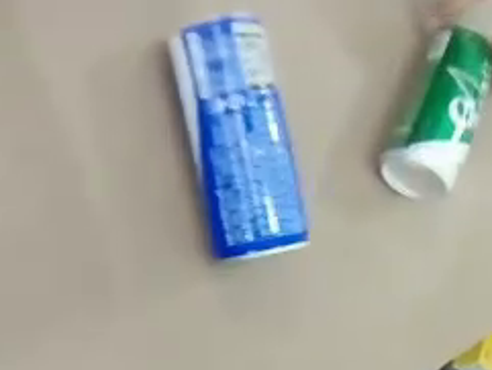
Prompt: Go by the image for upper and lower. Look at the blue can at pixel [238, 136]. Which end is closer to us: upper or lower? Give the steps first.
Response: Ends: upper [212, 19]; lower [261, 255]
Axis, lower to upper (right, down, forward): x=-0.19, y=-0.98, z=0.08
Result: the lower end

